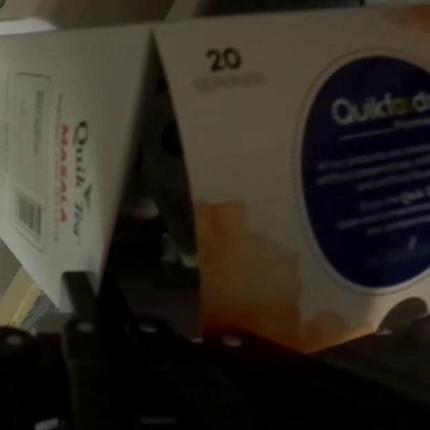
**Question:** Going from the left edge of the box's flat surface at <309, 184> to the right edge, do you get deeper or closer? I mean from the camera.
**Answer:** deeper

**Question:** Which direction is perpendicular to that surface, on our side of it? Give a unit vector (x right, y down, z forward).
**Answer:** x=0.53, y=0.03, z=-0.84

